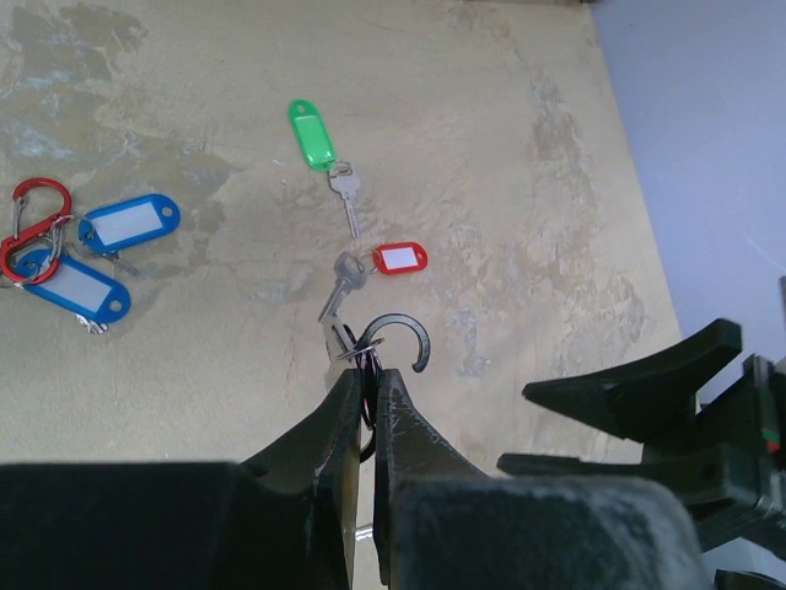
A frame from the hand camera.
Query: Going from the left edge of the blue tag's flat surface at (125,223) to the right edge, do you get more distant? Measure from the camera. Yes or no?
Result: Yes
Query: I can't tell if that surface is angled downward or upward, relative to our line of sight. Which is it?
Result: Up
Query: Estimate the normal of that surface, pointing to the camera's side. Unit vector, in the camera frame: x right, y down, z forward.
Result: (0.60, -0.10, -0.79)
